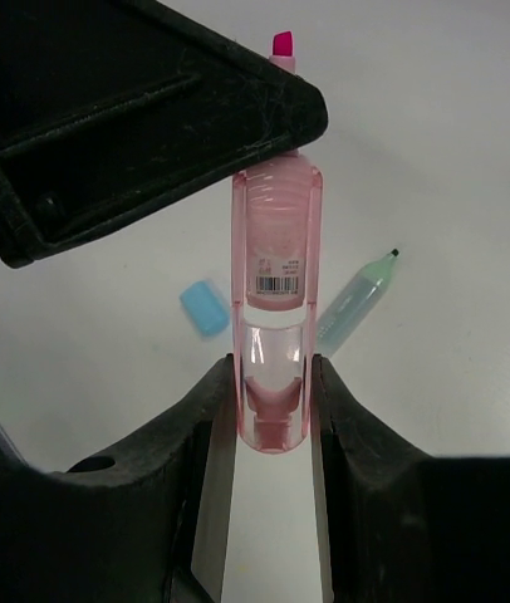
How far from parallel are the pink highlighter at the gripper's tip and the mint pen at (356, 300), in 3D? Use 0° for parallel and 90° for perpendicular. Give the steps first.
Ends: upper (280, 150); lower (269, 452)
Axis, lower to upper (right, down, forward): (0.03, -0.99, -0.17)
Other ends: upper (398, 250); lower (315, 349)
Other axis, lower to upper: (0.64, -0.77, -0.01)
Result: 39 degrees
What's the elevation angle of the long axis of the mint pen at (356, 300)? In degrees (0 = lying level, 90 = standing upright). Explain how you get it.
Ends: upper (398, 250); lower (315, 349)
Axis, lower to upper (right, down, forward): (0.64, -0.77, -0.01)
Up: (-0.34, -0.34, -0.88)
Result: 3 degrees
